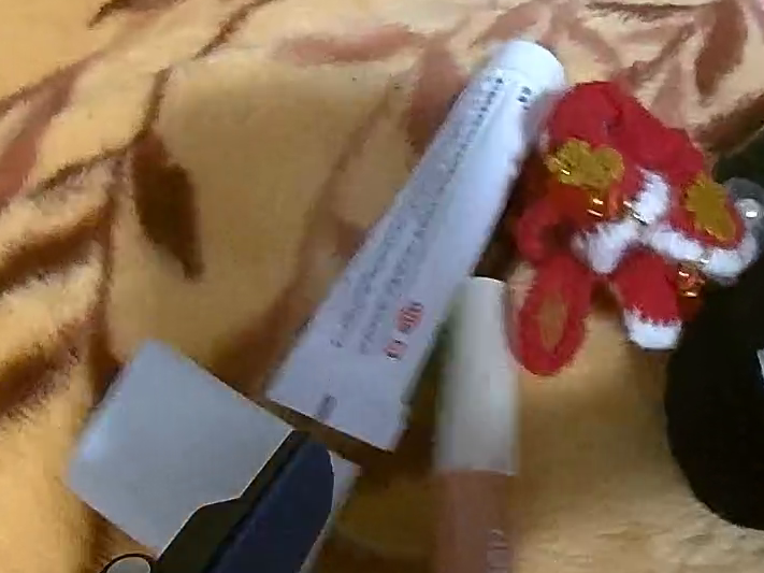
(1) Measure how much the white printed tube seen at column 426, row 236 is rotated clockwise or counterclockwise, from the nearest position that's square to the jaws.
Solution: 29° clockwise
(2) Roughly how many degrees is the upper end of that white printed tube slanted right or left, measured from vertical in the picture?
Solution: 30° right
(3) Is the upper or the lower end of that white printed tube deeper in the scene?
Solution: Upper
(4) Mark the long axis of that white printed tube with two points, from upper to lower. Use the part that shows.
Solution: column 541, row 47 and column 322, row 429
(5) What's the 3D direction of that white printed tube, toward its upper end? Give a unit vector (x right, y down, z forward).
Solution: x=0.48, y=-0.85, z=0.22
